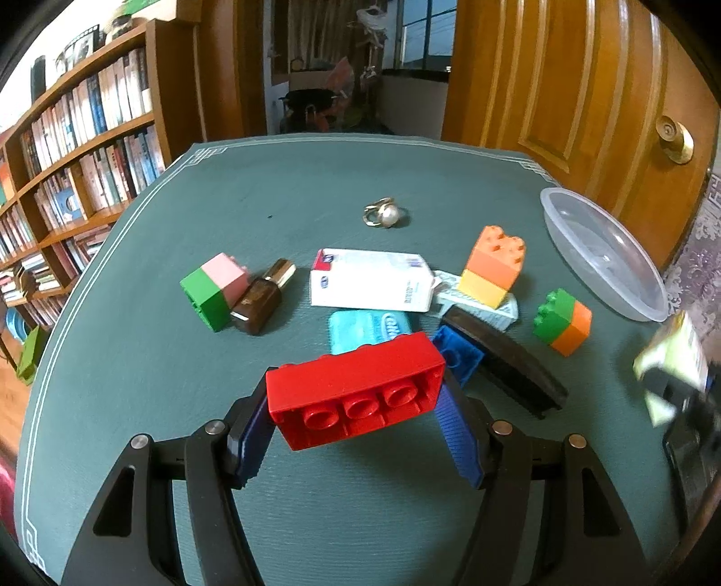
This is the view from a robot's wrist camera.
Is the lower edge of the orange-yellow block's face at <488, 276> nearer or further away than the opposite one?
Further away
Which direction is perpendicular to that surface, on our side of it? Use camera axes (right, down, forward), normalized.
(-0.56, 0.61, -0.56)
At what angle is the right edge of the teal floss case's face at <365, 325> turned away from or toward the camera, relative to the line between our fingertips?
Away from the camera by 2°
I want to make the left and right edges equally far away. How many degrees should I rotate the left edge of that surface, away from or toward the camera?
Turn it away from the camera by 5°
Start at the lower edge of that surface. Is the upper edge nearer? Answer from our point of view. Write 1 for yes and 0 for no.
0
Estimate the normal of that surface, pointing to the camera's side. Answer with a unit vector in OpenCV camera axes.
(0.06, -0.64, -0.77)
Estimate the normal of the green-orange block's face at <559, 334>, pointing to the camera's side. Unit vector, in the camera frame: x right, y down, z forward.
(-0.67, 0.53, -0.52)
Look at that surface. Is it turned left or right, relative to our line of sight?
Left
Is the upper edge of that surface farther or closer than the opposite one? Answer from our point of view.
Closer
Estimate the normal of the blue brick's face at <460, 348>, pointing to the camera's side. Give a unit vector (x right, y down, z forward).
(-0.07, -0.58, -0.82)
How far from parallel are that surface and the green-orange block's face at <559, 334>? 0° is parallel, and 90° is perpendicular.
80°
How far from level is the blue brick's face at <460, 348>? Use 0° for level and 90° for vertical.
9°
